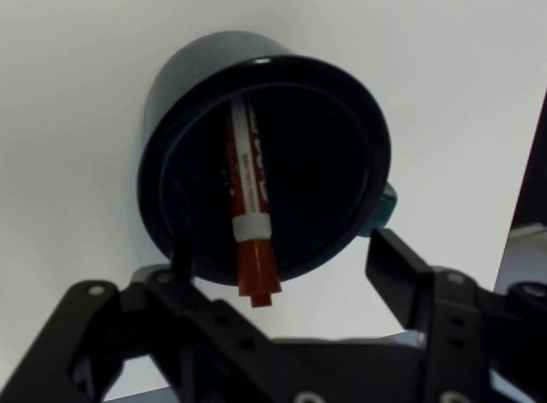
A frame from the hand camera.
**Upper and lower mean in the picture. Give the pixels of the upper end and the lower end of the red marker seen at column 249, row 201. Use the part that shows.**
column 238, row 95 and column 260, row 306

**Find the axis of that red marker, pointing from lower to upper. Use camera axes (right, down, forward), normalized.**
(-0.12, -0.96, 0.26)

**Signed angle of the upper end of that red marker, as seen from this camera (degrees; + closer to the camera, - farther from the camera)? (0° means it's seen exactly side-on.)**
-17

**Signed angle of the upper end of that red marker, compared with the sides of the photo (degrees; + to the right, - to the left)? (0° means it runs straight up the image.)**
-6

